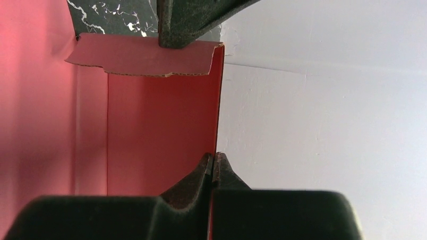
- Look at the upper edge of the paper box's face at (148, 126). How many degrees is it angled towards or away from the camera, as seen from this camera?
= 4° towards.
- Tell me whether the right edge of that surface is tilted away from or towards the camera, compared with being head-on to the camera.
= Towards.
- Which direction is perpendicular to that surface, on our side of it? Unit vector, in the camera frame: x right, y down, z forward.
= (-0.20, 0.04, -0.98)
